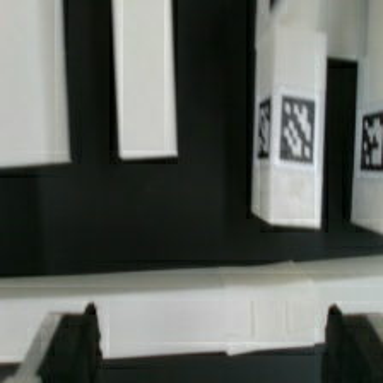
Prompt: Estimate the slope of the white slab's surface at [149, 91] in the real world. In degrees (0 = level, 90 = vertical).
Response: 1°

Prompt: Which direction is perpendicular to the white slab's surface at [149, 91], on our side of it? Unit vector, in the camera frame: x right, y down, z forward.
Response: [0.05, 0.07, -1.00]

